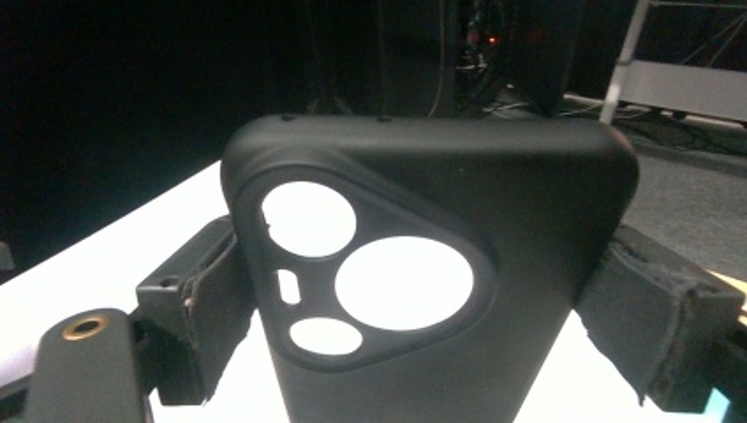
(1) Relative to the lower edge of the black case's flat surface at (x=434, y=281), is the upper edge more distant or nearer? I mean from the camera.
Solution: Nearer
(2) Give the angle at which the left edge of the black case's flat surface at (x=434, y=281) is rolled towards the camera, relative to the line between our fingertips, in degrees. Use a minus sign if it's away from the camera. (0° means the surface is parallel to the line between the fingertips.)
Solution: -1
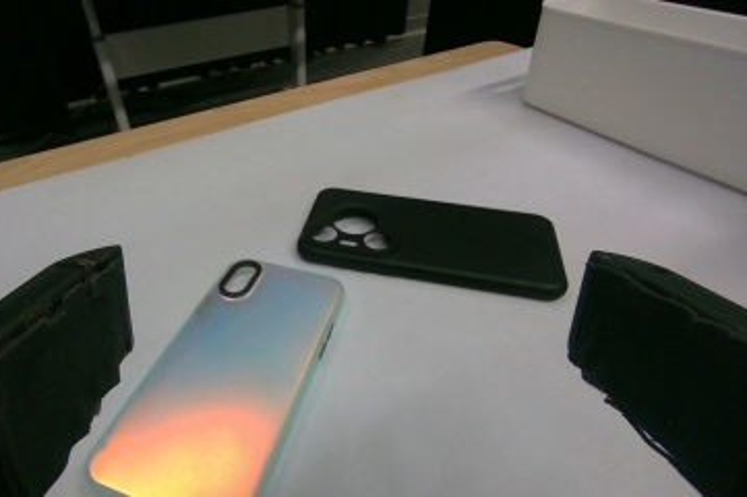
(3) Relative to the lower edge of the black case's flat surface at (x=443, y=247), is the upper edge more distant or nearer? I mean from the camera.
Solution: More distant
